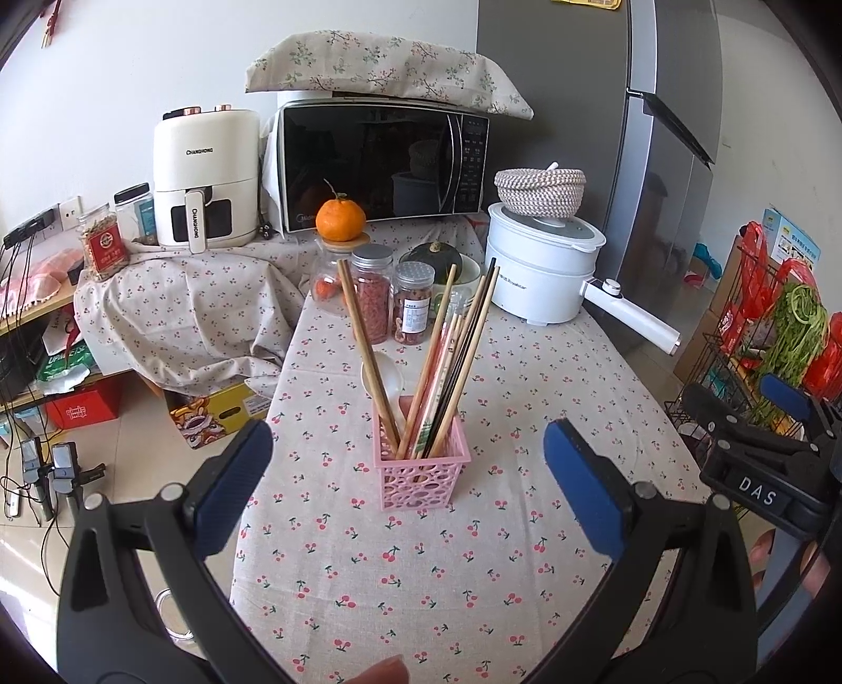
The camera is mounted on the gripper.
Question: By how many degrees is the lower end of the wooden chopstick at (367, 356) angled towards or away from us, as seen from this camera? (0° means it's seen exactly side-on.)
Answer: away by 25°

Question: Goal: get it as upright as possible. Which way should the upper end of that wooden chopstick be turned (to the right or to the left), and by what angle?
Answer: turn it right by 15°

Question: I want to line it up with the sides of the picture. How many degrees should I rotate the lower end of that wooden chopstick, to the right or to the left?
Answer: turn it left by 17°

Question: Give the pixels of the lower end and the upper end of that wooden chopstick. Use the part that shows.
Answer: (397, 451) and (340, 259)

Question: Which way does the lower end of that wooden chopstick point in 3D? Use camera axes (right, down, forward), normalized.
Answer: (0.20, 0.90, 0.38)

